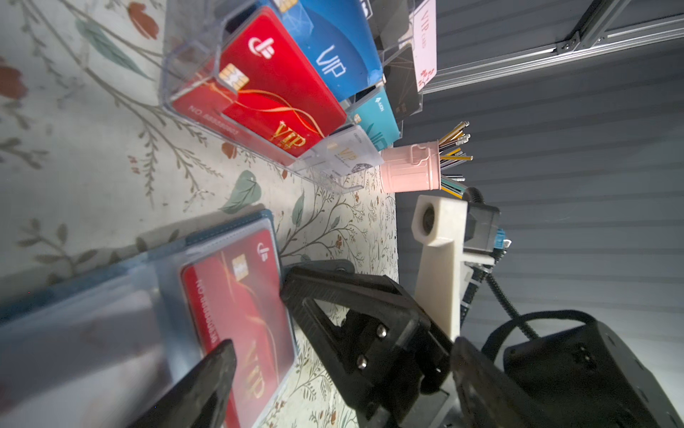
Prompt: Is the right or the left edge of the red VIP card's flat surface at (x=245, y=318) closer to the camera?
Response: Left

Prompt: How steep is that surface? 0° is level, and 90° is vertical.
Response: 2°

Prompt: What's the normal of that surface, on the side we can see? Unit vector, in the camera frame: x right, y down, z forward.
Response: [0.91, -0.06, -0.40]

